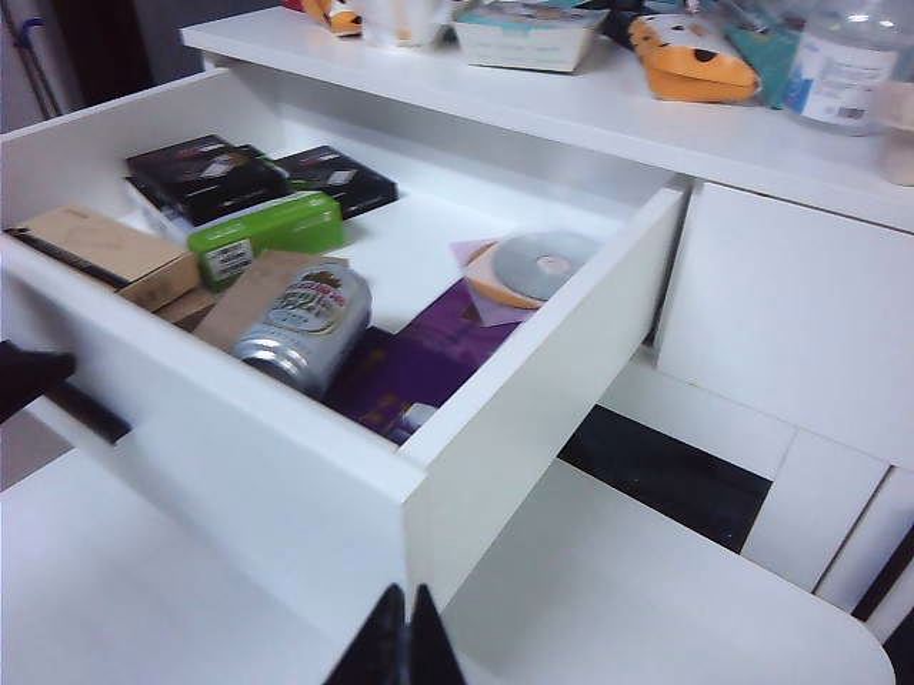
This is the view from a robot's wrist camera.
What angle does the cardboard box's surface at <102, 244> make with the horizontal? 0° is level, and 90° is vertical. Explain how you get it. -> Normal (right, down, forward): x=0.00, y=-0.78, z=-0.62
Up: x=0.01, y=-0.78, z=-0.63
Result: 0 degrees
